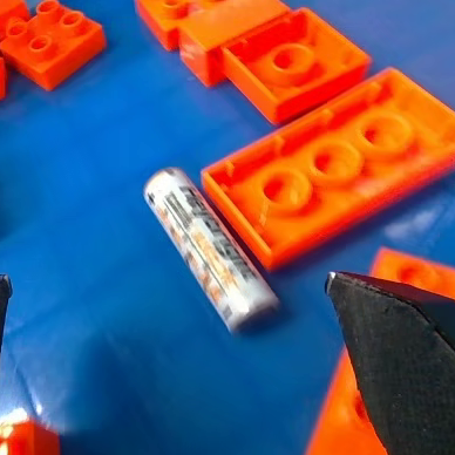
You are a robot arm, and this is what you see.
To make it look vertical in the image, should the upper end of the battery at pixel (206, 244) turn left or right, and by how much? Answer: turn it right by 34°
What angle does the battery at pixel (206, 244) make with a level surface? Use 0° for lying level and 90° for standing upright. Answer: 3°
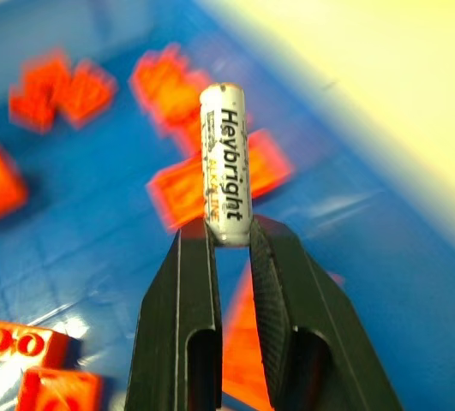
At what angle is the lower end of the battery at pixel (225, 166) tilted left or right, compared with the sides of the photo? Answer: right by 2°
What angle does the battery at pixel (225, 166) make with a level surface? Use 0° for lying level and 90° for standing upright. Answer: 16°
